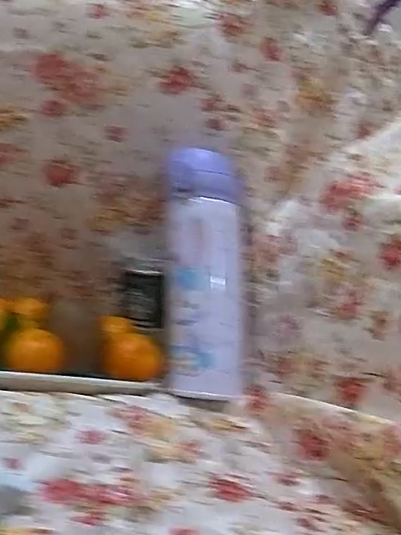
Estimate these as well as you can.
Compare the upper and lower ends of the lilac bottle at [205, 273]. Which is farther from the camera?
The upper end.
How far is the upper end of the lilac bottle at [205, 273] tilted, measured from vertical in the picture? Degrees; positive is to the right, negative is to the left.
-2
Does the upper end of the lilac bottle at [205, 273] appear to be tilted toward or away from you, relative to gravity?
Away from me.
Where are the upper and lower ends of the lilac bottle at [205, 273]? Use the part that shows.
[197, 148] and [203, 399]
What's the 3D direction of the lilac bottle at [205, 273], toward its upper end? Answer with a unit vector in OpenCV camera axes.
x=0.02, y=-0.99, z=0.16
